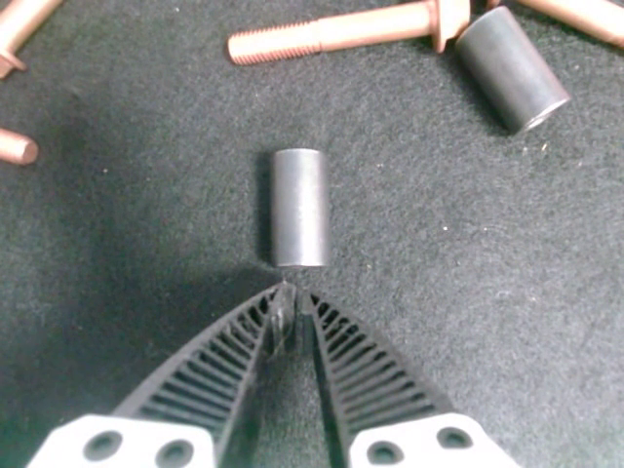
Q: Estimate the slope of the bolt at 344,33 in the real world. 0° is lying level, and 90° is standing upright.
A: 3°
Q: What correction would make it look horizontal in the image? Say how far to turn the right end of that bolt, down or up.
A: turn it 7° down
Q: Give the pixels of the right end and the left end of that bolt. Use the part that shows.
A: 468,17 and 227,48
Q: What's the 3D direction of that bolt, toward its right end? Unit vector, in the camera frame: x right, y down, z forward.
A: [0.99, -0.08, -0.09]
